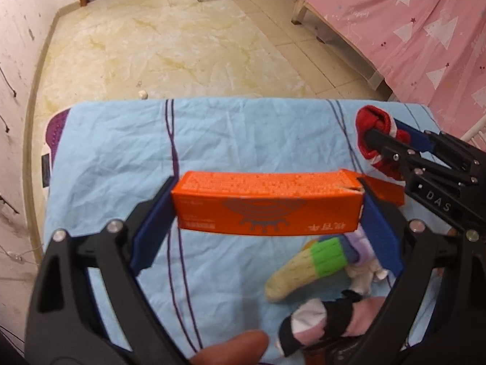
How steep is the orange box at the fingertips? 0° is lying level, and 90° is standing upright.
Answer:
15 degrees
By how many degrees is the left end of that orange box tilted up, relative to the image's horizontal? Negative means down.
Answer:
-1
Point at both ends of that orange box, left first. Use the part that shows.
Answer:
x=171, y=202 and x=365, y=198
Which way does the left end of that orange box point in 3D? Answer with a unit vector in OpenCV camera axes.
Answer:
x=-0.99, y=0.01, z=0.11
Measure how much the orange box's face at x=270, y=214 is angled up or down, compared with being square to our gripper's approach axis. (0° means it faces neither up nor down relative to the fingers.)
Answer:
6 degrees up
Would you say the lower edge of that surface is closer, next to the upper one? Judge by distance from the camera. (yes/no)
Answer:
no
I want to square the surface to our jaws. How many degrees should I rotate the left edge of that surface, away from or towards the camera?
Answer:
turn it 2 degrees towards the camera
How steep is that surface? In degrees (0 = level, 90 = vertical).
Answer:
47 degrees
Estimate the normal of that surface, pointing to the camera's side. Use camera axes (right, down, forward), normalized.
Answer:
x=-0.12, y=0.42, z=-0.90
